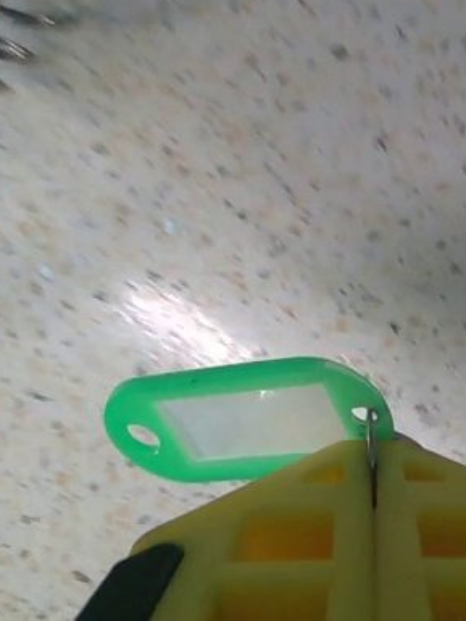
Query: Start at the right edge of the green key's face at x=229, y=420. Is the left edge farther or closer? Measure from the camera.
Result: farther
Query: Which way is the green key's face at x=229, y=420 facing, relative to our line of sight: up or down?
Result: down
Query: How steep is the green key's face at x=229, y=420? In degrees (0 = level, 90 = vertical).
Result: 24°
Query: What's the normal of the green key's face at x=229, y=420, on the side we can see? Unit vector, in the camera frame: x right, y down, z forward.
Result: [-0.34, 0.50, -0.80]
